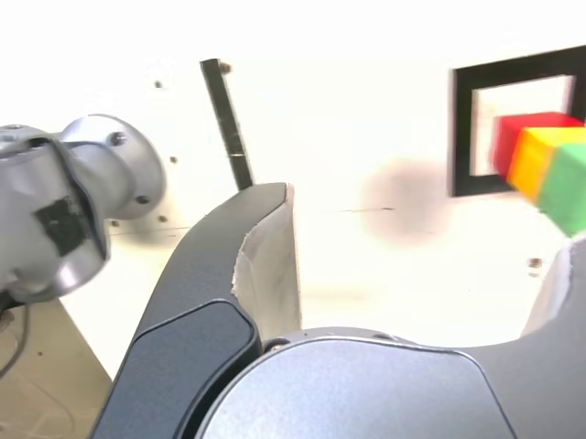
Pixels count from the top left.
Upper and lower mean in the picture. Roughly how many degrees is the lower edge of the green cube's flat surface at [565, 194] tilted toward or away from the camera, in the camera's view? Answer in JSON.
{"direction": "away", "degrees": 4}
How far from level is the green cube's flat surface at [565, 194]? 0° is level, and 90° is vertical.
86 deg
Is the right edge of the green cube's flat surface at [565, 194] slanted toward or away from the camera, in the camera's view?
toward
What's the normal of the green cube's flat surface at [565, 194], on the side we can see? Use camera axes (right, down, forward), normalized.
(-0.99, 0.05, 0.12)
